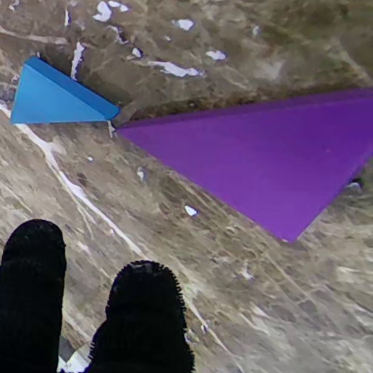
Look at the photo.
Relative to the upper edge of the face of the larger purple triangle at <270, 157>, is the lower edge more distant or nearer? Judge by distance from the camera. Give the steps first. Normal (right, down, forward): x=-0.54, y=0.55, z=-0.64
Result: more distant
